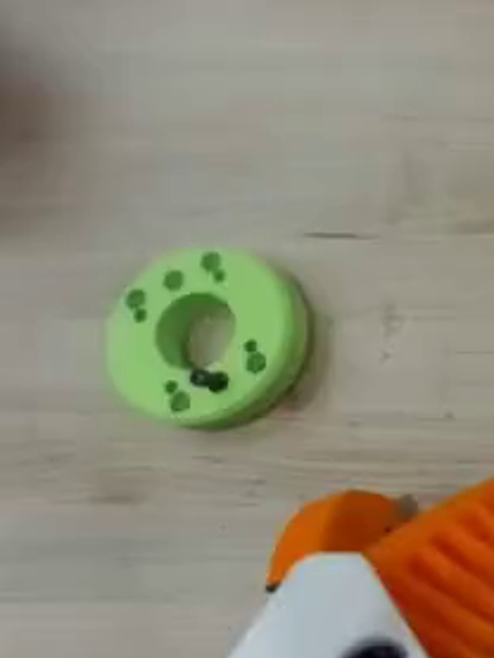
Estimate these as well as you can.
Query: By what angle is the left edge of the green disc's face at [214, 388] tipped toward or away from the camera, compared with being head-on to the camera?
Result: Away by 33 degrees.
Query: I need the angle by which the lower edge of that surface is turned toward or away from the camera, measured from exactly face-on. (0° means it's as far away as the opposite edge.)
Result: Toward by 15 degrees.
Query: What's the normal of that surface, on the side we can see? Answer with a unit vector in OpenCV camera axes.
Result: (-0.51, -0.27, -0.82)
